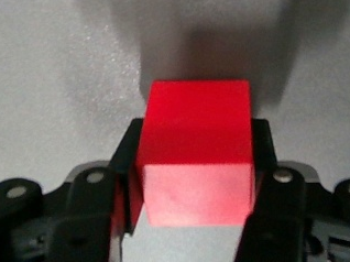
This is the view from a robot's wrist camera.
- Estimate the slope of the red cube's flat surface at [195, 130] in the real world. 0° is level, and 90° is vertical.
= 88°
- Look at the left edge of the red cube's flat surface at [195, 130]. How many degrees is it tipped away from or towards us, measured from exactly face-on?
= Away by 1°
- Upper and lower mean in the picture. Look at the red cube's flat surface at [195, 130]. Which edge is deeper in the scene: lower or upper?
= Upper
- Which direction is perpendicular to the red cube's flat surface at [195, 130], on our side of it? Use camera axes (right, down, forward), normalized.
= (-0.04, -0.67, -0.74)
